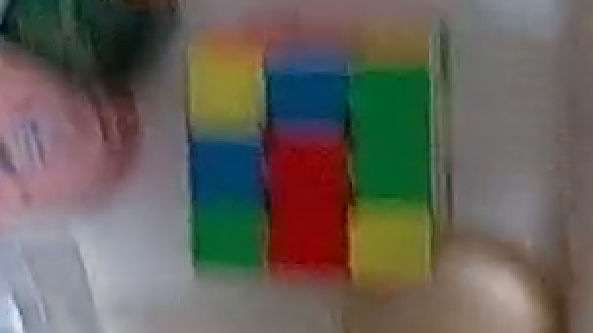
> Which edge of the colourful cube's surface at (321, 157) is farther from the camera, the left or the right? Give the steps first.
Normal (right, down, forward): (-0.18, 0.25, -0.95)
Result: the left edge
